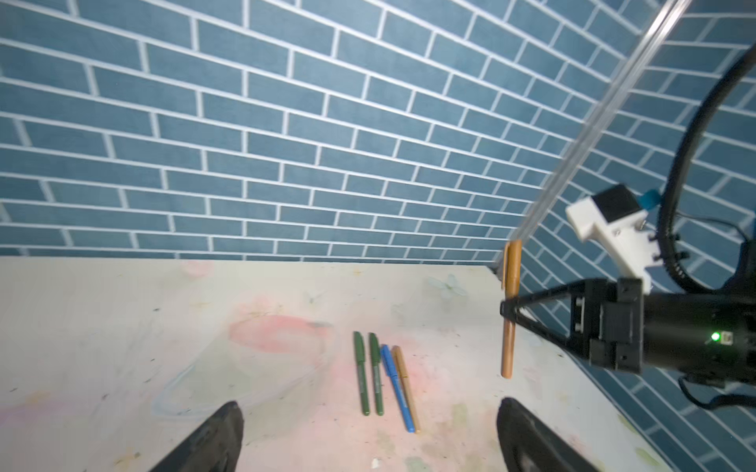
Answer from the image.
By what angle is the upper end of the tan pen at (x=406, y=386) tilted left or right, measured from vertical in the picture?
15° left

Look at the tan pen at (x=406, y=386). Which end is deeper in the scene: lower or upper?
upper

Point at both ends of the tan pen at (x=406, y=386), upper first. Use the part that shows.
(x=395, y=345) and (x=418, y=432)

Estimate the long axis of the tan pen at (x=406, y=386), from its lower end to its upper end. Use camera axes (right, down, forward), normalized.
[-0.21, -0.58, 0.79]

